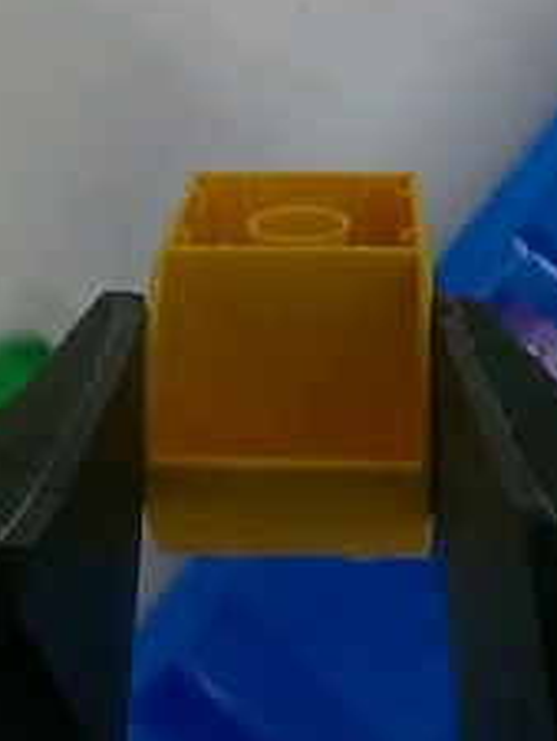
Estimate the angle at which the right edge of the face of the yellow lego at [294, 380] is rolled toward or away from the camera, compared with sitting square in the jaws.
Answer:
4° toward the camera
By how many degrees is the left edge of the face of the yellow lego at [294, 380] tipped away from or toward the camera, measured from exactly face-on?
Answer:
4° away from the camera
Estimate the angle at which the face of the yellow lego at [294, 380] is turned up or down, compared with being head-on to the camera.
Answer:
12° up
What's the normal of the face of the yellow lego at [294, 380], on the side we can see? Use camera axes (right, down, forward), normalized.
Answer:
x=-0.08, y=-0.21, z=-0.97
